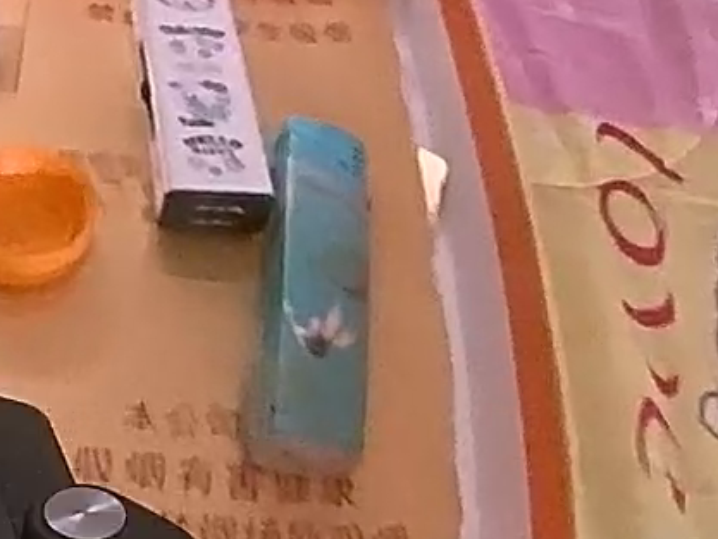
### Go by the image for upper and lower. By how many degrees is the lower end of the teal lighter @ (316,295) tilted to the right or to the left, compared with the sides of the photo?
5 degrees left.

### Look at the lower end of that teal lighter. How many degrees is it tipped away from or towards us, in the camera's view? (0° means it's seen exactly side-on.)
35 degrees towards.

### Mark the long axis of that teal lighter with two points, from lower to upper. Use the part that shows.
(295,471) and (326,117)

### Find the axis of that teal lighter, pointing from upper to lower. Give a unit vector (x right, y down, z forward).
(-0.02, 0.81, -0.58)

